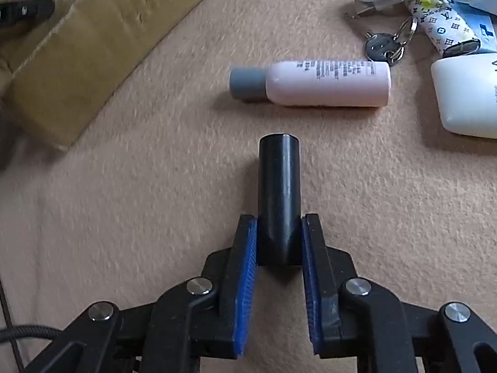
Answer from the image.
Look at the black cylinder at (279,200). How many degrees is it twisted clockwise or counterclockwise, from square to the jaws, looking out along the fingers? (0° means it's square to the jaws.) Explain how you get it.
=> Ends: upper (278,134); lower (279,266)
Axis, lower to upper (right, down, forward): x=0.03, y=-0.96, z=0.29
Fingers: x=0.09, y=-0.39, z=0.92
Result: CCW by 1 degree.
